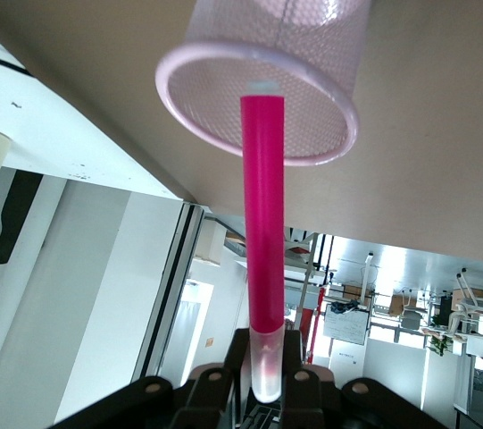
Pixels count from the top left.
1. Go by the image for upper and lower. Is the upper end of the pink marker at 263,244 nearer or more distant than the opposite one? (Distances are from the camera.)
nearer
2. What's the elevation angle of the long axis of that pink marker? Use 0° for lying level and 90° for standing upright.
57 deg
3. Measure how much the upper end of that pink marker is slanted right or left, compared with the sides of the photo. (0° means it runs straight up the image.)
1 deg left
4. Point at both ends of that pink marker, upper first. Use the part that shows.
261,95 and 266,402
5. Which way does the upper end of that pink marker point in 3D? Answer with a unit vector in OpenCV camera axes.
x=-0.03, y=-0.95, z=-0.30
